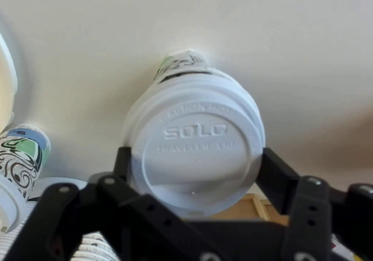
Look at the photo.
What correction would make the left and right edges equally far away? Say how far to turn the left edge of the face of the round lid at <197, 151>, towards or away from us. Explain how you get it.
Normal (right, down, forward): x=0.13, y=0.42, z=-0.90
Result: turn it away from us by 11°

